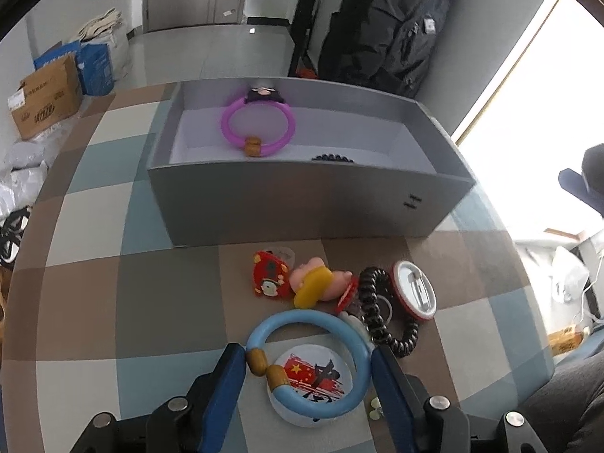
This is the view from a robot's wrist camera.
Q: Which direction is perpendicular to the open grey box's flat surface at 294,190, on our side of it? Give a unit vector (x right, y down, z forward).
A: [0.17, 0.81, -0.57]
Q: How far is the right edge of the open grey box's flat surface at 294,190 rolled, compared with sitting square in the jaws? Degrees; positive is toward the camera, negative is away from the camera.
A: -10
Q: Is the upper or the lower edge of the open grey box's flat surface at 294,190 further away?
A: The lower edge
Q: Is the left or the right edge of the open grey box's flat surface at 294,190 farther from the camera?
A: The right edge
